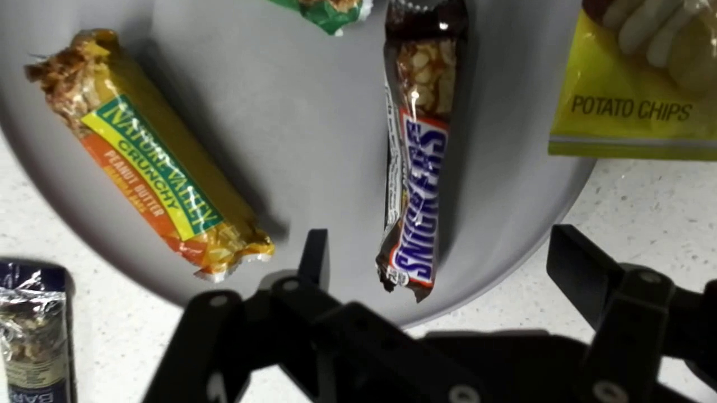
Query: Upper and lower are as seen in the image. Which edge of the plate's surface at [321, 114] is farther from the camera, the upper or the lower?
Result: the lower edge
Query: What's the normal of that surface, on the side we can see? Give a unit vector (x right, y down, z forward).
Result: x=-0.06, y=0.47, z=-0.88
